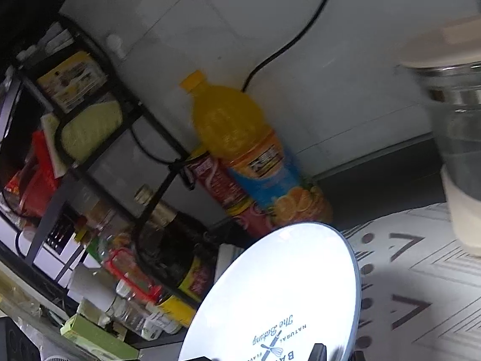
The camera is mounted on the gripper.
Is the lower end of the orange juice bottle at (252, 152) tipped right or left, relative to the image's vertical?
Right
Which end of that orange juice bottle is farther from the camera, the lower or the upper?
Lower
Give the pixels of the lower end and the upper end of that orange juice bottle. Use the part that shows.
(314, 233) and (190, 73)
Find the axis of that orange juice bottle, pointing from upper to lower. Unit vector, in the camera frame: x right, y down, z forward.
[0.62, 0.75, 0.23]
